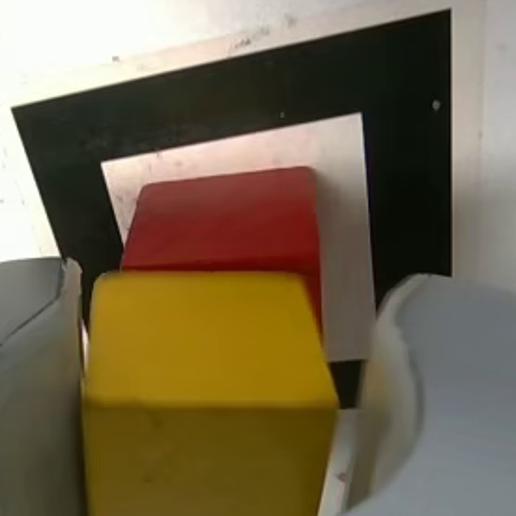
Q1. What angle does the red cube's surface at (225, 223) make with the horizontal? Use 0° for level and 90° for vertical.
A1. 88°

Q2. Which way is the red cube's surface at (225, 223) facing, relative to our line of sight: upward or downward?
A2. upward

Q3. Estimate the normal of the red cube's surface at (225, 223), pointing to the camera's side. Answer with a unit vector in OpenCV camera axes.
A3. (-0.05, -0.87, -0.49)

